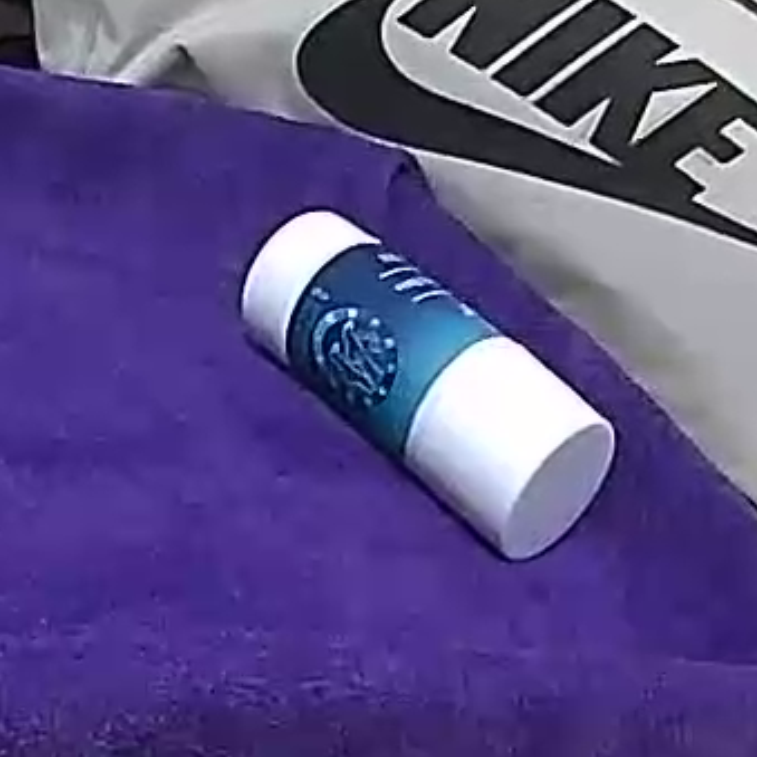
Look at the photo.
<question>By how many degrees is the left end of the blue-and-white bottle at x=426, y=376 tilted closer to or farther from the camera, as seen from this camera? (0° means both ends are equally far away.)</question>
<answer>Farther by 25°.</answer>
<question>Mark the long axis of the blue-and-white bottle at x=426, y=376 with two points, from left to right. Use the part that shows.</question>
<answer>x=261, y=244 and x=580, y=519</answer>
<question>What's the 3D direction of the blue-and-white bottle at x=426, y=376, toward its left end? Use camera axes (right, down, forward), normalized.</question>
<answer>[-0.69, -0.57, 0.43]</answer>
